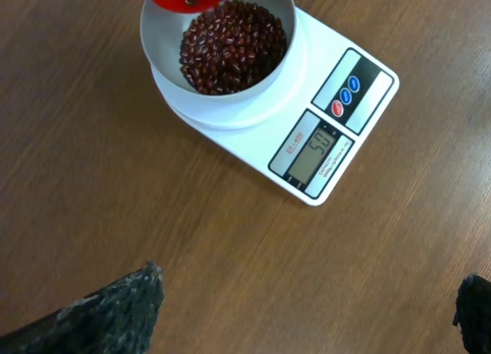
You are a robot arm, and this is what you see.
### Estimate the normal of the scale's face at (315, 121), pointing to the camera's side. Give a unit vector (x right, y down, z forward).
[-0.12, -0.05, -0.99]

